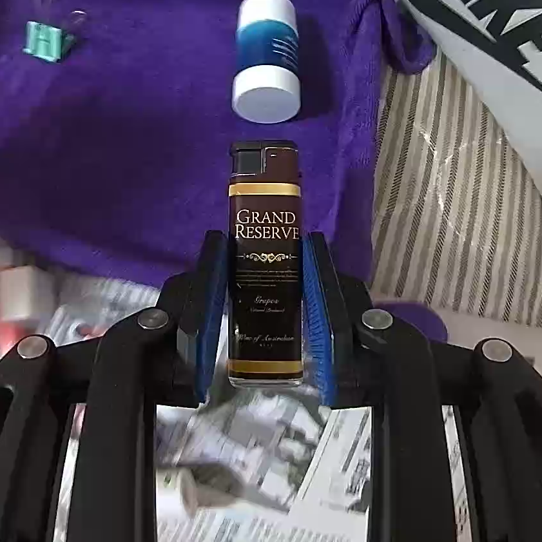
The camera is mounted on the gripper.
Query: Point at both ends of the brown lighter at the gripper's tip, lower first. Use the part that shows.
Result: (264, 386) and (266, 140)
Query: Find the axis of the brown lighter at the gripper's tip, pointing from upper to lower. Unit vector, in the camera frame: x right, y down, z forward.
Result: (-0.01, 1.00, -0.05)
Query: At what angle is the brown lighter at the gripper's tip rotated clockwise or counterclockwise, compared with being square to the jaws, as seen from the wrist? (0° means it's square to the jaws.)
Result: Clockwise by 1 degree
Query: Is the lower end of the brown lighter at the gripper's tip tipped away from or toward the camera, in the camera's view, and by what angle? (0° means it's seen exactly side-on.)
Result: Toward by 4 degrees
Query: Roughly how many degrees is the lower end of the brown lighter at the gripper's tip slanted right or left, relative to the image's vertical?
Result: 0 degrees
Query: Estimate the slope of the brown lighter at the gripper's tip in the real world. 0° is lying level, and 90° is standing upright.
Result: 7 degrees
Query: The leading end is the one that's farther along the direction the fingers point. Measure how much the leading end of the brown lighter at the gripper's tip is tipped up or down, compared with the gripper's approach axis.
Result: Up by 54 degrees
